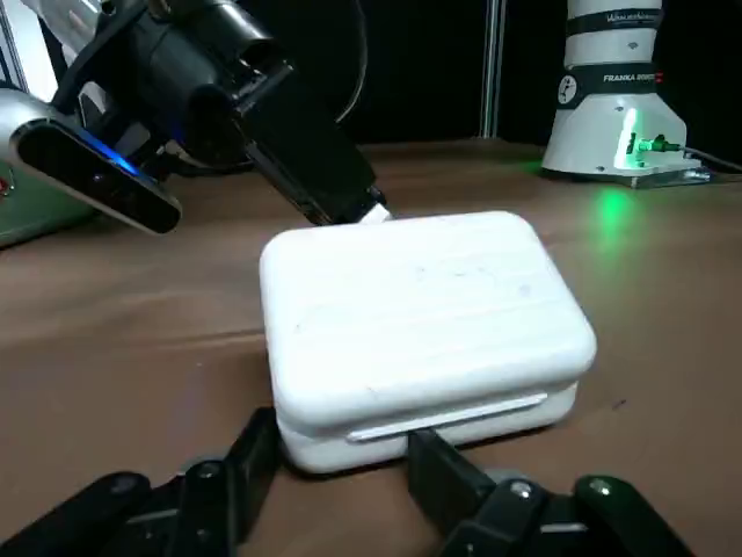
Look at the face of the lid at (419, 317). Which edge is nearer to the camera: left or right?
the left edge
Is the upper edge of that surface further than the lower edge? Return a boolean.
true
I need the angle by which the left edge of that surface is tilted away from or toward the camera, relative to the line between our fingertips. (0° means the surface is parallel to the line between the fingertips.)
7 degrees toward the camera
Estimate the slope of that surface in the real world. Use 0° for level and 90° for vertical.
35 degrees
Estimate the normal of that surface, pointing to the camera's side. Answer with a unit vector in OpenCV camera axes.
[0.10, -0.56, -0.82]
